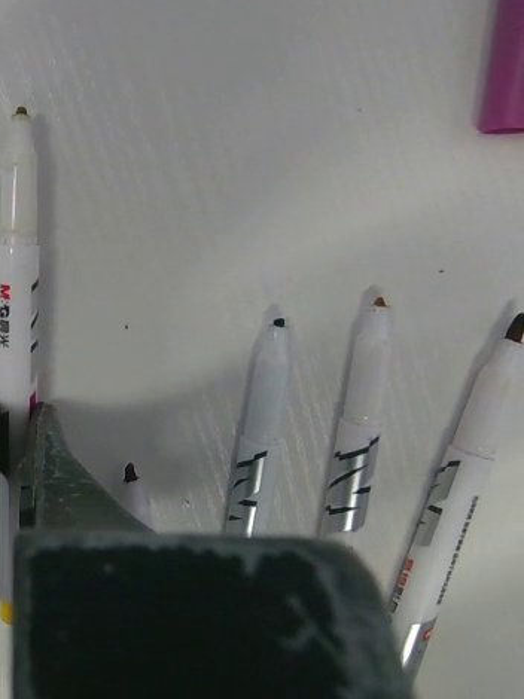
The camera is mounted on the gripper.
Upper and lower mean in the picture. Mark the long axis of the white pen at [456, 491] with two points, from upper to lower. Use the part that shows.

[520, 314] and [392, 668]

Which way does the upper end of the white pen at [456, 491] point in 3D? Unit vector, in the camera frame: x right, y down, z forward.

(0.27, -0.96, -0.05)

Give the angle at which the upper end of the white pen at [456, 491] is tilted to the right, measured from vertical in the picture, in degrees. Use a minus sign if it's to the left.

20

